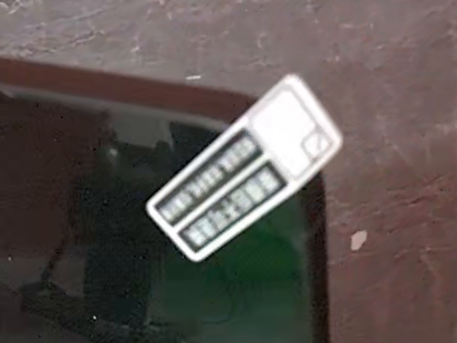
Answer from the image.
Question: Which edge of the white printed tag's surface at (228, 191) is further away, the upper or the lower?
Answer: lower

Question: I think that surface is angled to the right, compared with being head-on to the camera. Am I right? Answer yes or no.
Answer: no

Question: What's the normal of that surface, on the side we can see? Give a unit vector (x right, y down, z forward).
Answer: x=-0.47, y=0.49, z=-0.73

